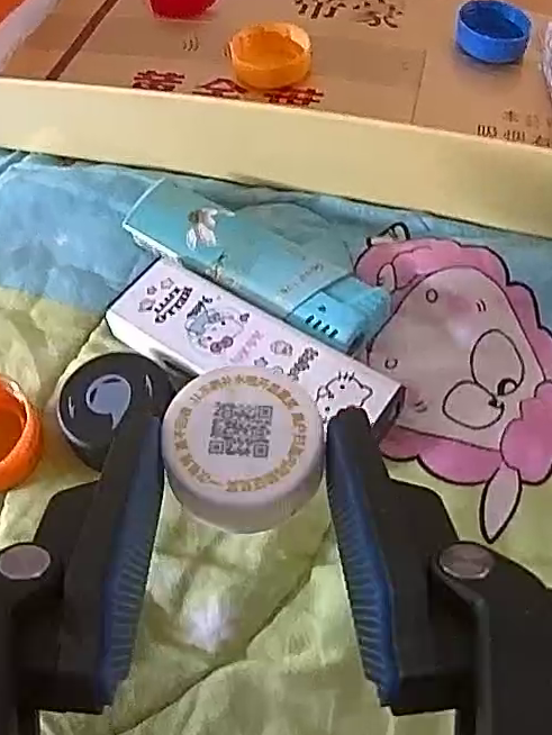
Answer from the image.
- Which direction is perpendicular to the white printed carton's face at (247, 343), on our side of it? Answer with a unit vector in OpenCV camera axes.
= x=-0.08, y=-0.53, z=-0.85
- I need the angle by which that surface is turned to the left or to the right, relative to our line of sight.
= 8 degrees to the left
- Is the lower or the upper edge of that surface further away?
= the upper edge
